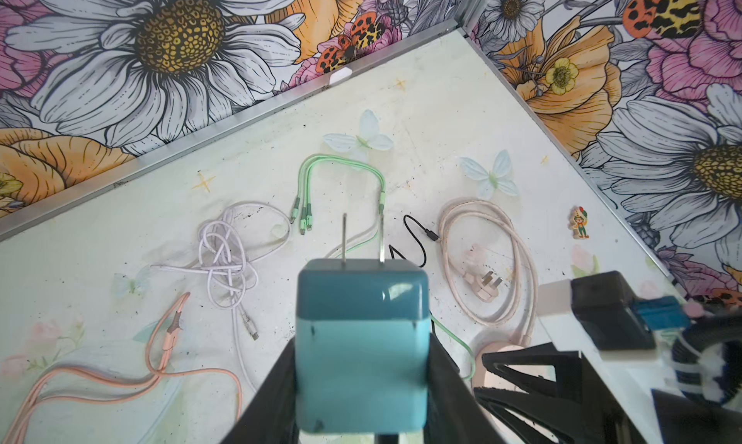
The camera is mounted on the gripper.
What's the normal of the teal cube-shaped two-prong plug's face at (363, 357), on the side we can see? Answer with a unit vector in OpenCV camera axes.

[0.09, 0.08, -0.99]

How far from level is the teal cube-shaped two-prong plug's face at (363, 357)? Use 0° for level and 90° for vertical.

21 degrees

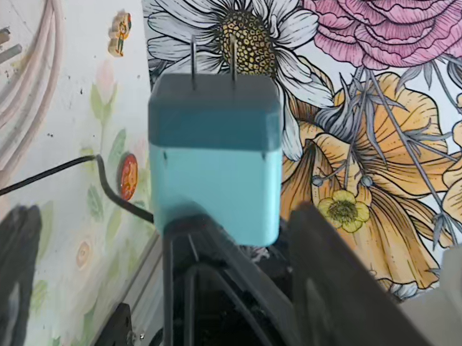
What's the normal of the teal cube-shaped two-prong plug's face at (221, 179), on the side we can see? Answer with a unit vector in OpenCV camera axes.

[0.04, 0.60, -0.80]

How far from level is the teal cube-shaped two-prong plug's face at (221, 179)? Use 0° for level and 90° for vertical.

76 degrees

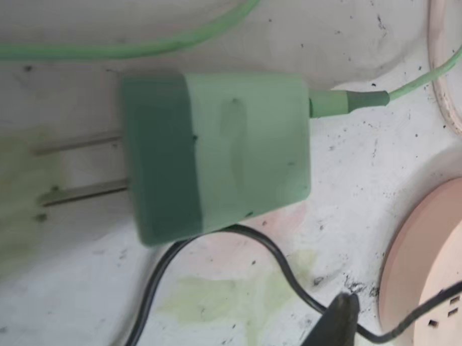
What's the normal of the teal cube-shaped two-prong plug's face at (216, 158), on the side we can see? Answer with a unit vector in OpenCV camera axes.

[0.28, 0.29, -0.91]

